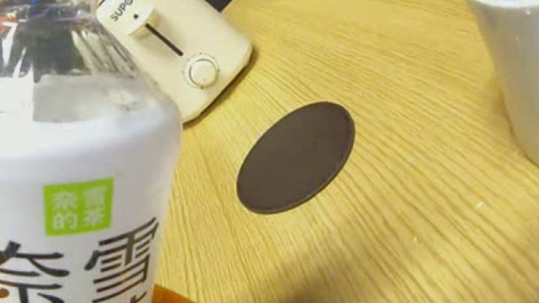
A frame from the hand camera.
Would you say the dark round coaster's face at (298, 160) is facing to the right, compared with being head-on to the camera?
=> no
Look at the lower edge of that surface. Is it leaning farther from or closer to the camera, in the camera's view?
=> closer to the camera
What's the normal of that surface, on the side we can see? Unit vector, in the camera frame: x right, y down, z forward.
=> (-0.58, -0.58, -0.58)
